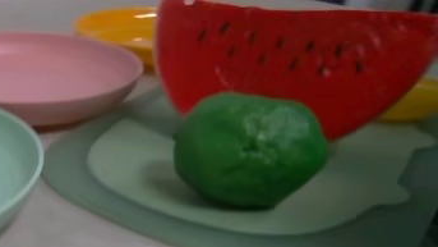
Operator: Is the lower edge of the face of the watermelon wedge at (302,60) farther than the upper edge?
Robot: No
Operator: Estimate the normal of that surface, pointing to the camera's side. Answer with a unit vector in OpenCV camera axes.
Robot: (-0.13, -0.18, -0.98)
